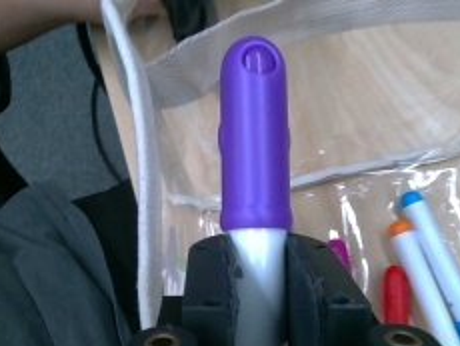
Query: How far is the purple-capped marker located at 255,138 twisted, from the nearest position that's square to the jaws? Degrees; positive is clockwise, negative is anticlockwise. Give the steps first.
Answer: Ends: upper 250,36; lower 259,230
Axis, lower to upper (right, down, forward): [-0.04, -0.98, 0.21]
Fingers: [-0.02, -0.16, 0.99]
Result: -3
